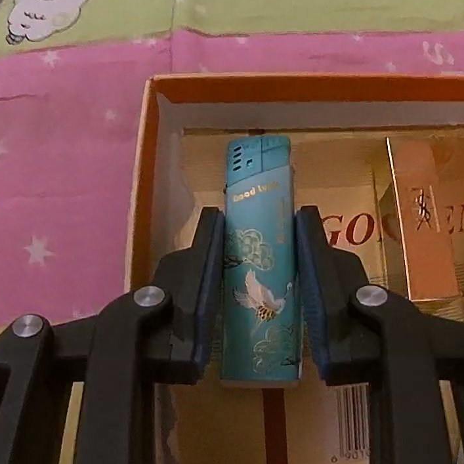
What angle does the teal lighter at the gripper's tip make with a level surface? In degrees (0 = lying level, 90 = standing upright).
1 deg.
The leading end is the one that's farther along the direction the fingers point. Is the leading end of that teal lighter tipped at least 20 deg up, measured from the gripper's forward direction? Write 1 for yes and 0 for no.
1
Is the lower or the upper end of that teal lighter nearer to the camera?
The lower end.
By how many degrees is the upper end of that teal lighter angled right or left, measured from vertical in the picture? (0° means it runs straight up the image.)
Left by 2 deg.
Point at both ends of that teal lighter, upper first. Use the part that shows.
(256, 135) and (264, 388)
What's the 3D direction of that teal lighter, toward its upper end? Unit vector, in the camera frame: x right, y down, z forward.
(0.00, -0.95, 0.32)
